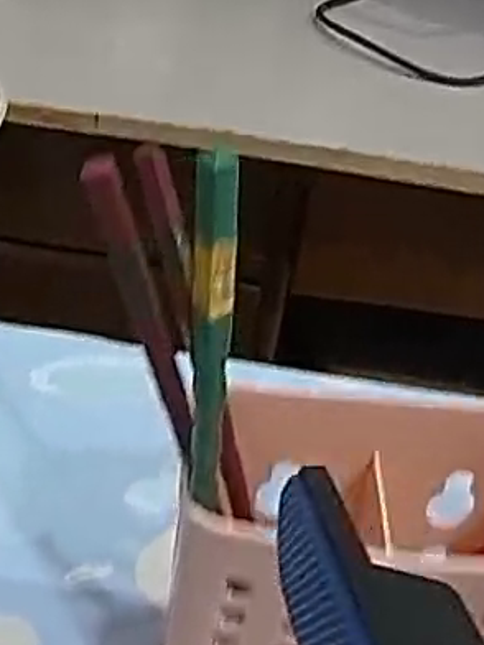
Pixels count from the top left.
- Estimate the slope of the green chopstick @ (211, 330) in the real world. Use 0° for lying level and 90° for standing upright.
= 85°
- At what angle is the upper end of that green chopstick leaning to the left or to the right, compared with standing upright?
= 4° left
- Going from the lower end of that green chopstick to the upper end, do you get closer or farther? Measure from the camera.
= closer
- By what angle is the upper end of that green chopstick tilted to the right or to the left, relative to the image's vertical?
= 2° right
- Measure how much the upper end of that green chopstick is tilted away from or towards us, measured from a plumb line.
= 3° towards
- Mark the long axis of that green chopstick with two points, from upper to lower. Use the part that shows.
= (216, 150) and (202, 510)
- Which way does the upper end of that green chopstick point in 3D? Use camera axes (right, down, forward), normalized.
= x=0.05, y=-0.76, z=-0.65
